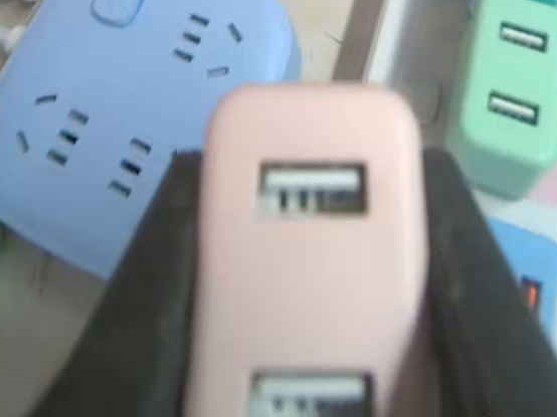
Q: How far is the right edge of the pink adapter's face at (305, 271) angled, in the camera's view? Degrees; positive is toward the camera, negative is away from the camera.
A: 3
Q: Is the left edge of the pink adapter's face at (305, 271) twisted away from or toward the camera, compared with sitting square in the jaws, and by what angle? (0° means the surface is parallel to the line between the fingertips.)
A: 3 degrees away.
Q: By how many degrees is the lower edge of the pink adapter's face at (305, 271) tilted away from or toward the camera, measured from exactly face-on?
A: 4 degrees toward.
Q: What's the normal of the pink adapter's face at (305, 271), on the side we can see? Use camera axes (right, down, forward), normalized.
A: x=-0.09, y=-0.13, z=-0.99
